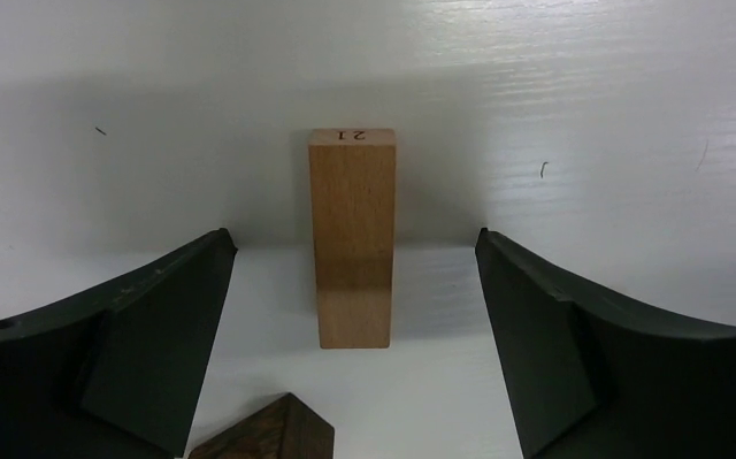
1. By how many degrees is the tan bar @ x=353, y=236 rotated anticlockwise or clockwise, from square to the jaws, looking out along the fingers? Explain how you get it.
Ends: upper x=350, y=129; lower x=356, y=348
Axis, lower to upper (right, down, forward): [-0.01, -0.86, -0.51]
Fingers: [0.00, -0.83, 0.56]
Result: 0°
